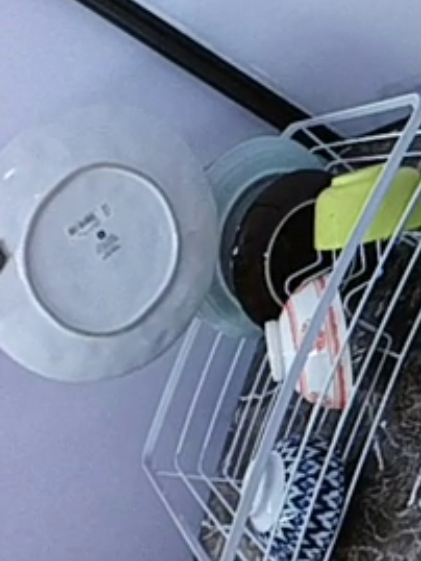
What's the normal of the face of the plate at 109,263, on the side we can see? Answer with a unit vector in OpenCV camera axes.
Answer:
[0.33, 0.09, -0.94]
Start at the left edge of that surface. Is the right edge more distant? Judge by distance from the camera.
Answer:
Yes.
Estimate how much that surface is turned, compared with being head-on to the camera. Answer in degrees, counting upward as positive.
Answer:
-4
